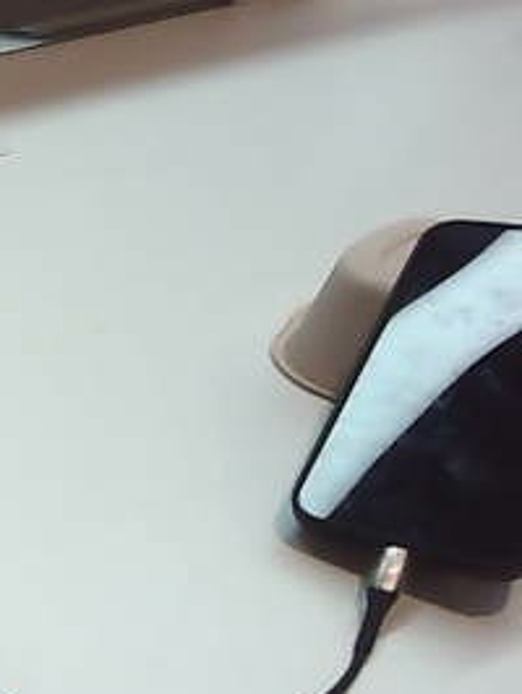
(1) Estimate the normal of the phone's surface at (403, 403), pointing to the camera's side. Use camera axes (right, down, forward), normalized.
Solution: [-0.09, -0.67, -0.74]
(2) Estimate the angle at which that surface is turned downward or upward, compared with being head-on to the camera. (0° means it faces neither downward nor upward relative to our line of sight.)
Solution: 40° upward.
